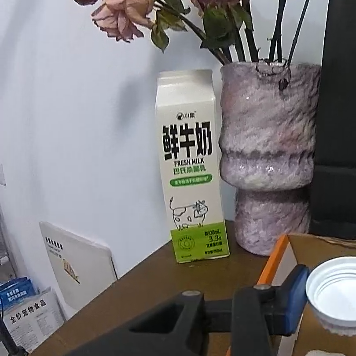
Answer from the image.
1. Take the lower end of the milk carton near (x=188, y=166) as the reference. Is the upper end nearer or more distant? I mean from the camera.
Nearer
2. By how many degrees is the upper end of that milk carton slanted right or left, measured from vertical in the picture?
Left by 4°
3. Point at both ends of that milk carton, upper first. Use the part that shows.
(x=185, y=70) and (x=200, y=261)
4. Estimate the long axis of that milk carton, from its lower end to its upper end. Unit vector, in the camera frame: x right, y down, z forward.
(-0.10, -0.97, -0.23)
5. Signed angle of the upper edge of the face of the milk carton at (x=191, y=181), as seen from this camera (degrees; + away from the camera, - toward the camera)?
-15
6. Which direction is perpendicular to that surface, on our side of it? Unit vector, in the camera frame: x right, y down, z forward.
(-0.03, 0.25, -0.97)
